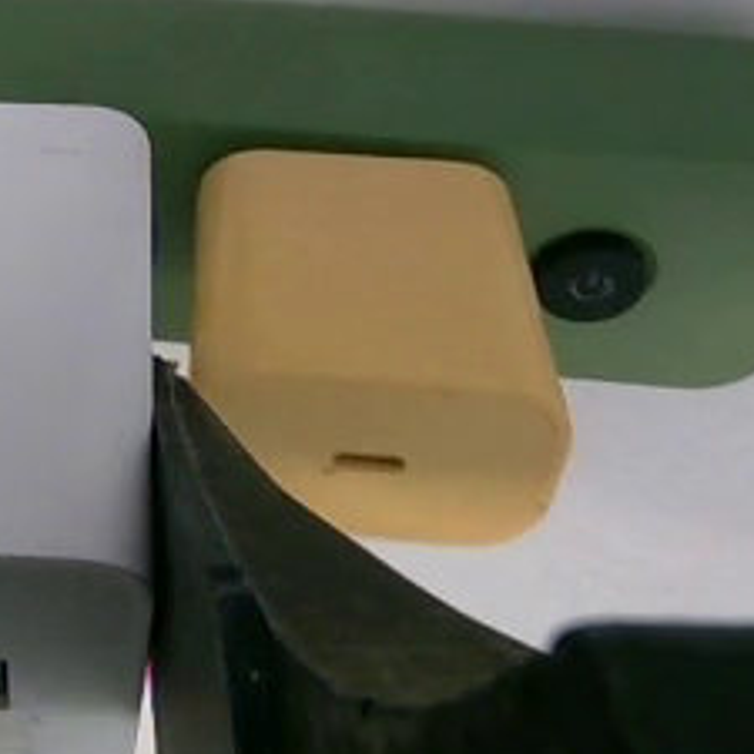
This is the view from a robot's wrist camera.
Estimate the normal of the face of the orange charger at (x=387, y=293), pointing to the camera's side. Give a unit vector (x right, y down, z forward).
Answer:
(0.14, -0.64, -0.76)
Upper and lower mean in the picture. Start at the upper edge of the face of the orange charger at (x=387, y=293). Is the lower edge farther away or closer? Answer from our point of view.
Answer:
Closer
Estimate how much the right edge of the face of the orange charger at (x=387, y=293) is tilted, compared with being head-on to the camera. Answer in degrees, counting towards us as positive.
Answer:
-11
